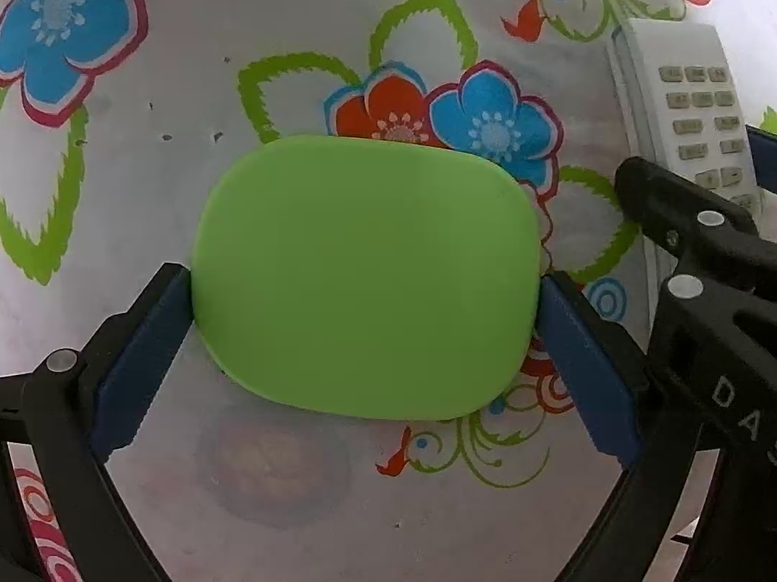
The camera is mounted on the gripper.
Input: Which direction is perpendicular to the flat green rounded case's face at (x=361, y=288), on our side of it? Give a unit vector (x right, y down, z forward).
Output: (0.05, 0.11, -0.99)
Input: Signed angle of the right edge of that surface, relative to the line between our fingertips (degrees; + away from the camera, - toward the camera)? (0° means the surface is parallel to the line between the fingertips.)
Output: -1
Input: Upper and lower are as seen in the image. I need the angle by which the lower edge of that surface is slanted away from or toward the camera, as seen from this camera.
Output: Away by 6°.
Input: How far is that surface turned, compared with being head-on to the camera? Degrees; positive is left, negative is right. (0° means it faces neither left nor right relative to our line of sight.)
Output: 0
